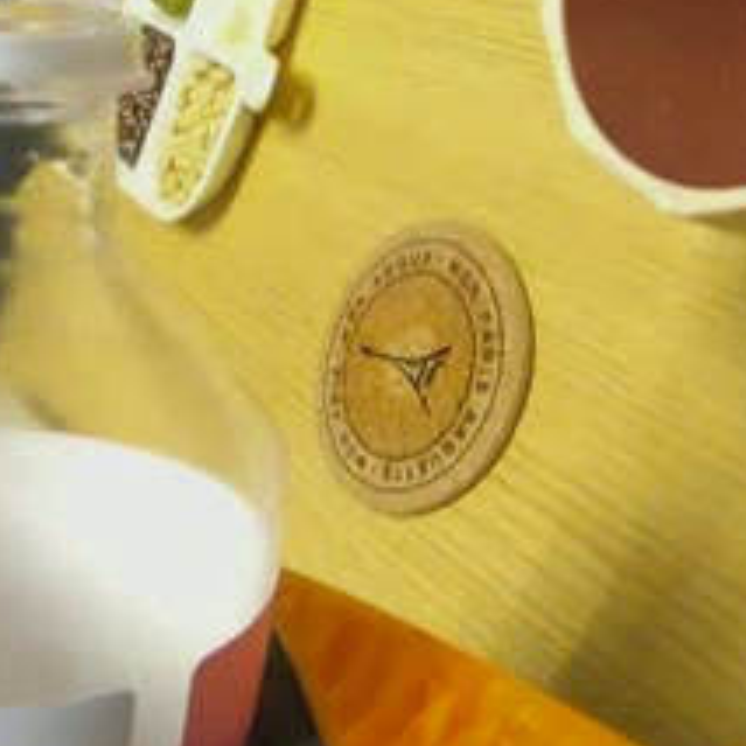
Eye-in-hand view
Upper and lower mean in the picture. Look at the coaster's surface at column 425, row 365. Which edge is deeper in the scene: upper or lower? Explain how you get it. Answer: Normal (right, down, forward): x=-0.74, y=-0.14, z=-0.66
Result: upper
